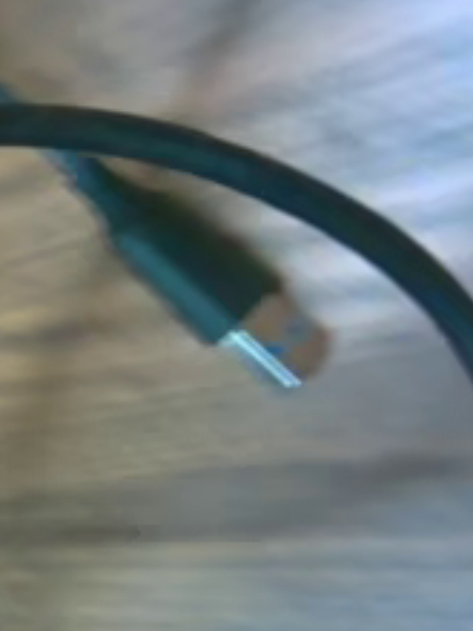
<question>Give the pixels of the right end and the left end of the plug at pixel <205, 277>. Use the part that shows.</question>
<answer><313, 374> and <103, 185></answer>
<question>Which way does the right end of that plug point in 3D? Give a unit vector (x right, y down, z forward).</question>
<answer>[0.70, 0.71, -0.04]</answer>
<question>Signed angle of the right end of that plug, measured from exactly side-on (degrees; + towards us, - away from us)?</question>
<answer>5</answer>
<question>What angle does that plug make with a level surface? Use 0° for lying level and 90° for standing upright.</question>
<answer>4 degrees</answer>
